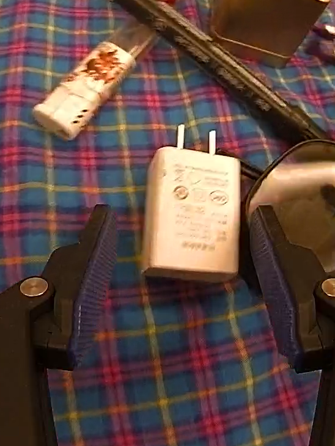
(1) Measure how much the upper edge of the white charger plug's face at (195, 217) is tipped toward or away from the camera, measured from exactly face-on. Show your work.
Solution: Normal (right, down, forward): x=0.23, y=-0.26, z=-0.94
Result: 17 degrees away.
